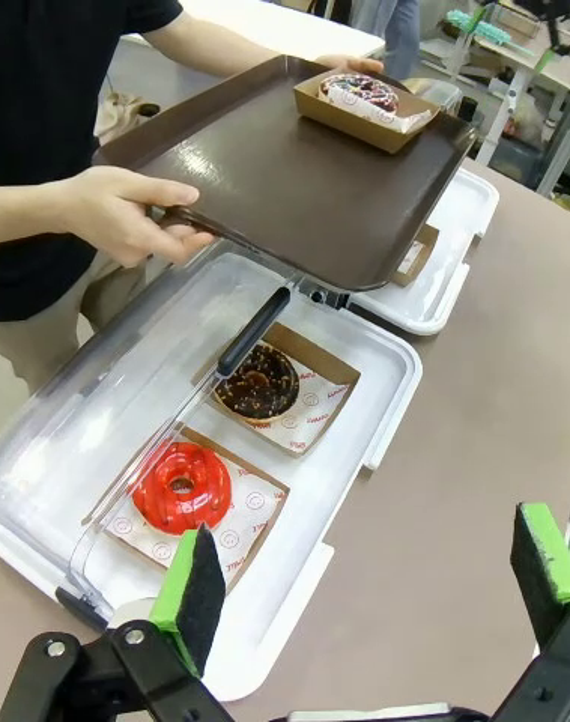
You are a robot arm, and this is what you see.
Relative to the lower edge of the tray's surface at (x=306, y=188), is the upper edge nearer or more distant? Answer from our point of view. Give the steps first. Normal (right, down, forward): (0.16, -0.58, -0.80)
Result: more distant
